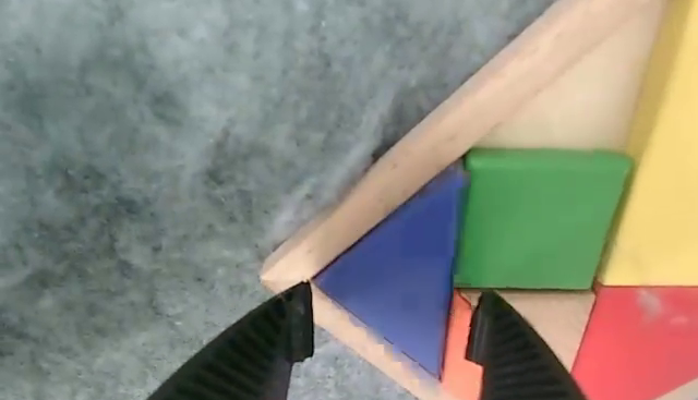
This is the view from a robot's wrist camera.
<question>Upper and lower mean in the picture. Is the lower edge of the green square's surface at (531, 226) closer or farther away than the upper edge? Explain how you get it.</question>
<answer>Normal (right, down, forward): [-0.06, 0.45, -0.89]
Result: farther away</answer>
